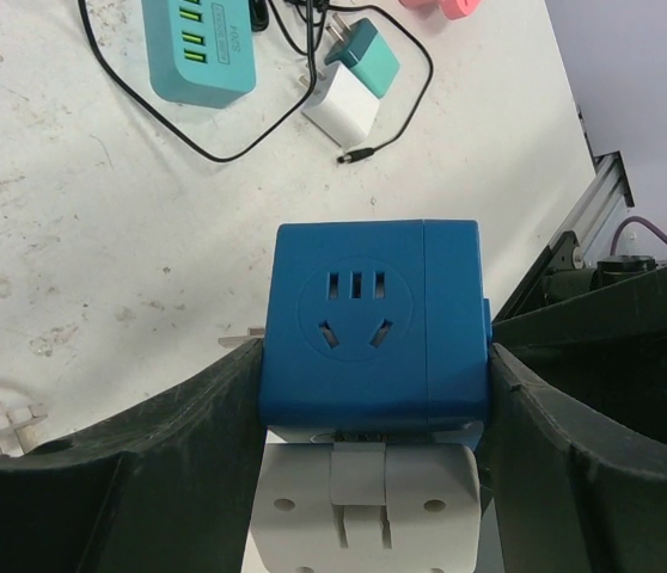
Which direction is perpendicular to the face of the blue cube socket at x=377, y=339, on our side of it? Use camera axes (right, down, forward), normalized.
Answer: x=-0.16, y=-0.43, z=-0.89
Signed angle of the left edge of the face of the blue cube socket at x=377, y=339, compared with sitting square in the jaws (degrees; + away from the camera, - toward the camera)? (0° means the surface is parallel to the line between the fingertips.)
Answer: 3
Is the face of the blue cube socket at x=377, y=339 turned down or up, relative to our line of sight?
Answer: Up
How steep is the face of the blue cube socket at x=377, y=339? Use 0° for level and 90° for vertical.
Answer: 53°
